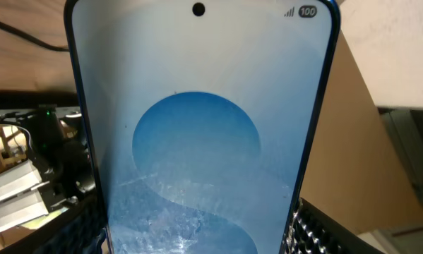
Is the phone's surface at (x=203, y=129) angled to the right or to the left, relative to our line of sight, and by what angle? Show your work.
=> Normal (right, down, forward): [0.04, 0.35, -0.94]
Result: 0°
